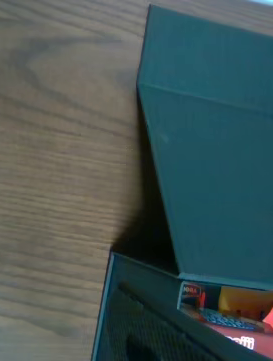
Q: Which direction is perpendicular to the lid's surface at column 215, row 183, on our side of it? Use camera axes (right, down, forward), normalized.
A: [0.62, -0.41, -0.67]
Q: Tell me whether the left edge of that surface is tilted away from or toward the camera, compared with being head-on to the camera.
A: Toward the camera
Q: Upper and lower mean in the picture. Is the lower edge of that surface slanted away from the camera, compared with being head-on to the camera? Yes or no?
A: No
